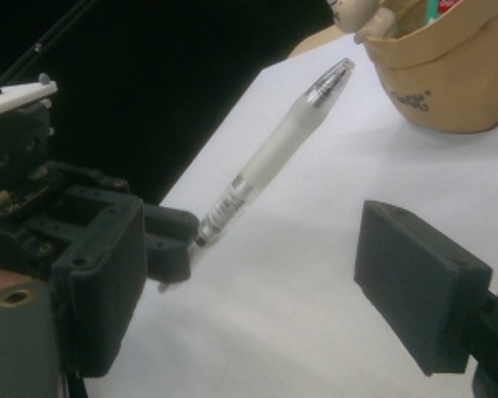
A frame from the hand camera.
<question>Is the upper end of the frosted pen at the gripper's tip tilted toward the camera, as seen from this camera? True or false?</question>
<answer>true</answer>
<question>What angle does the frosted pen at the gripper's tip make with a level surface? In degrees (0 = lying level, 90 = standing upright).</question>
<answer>16 deg</answer>
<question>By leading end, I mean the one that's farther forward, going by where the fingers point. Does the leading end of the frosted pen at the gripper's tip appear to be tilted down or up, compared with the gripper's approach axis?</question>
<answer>down</answer>
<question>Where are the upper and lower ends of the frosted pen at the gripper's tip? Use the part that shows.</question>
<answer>(x=353, y=62) and (x=195, y=243)</answer>
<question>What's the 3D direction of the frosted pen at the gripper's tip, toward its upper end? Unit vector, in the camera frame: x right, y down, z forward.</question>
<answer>(0.57, -0.63, -0.53)</answer>
